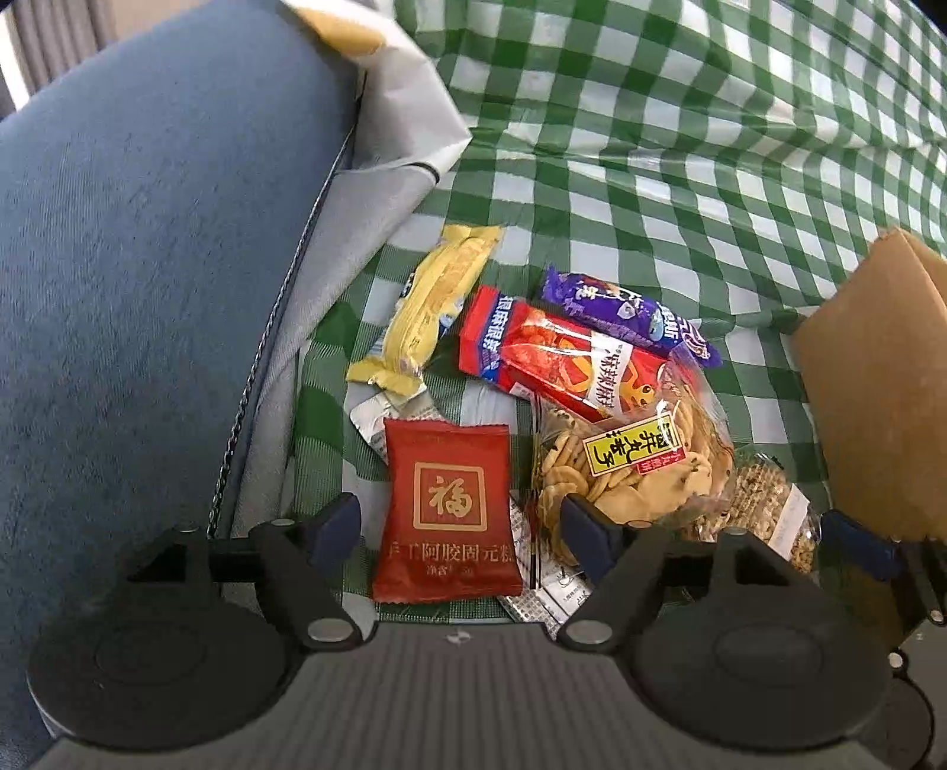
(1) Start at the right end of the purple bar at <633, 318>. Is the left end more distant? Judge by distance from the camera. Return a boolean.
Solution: False
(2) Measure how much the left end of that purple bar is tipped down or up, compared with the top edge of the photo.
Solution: Up by 22 deg
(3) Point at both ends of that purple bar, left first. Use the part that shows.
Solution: <541, 284> and <722, 357>
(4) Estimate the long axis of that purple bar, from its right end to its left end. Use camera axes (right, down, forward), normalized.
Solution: (-0.95, -0.28, -0.12)
